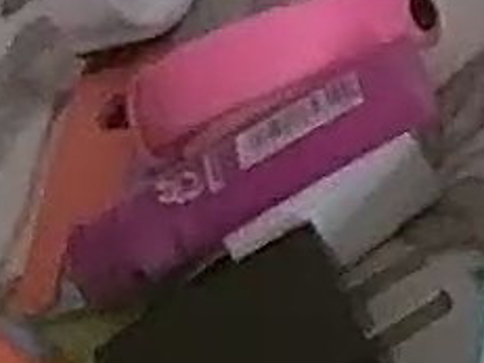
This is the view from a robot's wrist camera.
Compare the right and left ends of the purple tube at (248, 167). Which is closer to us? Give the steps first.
Ends: right (429, 63); left (73, 281)
Axis, left to right (right, down, forward): x=0.84, y=-0.47, z=-0.27
Result: Right

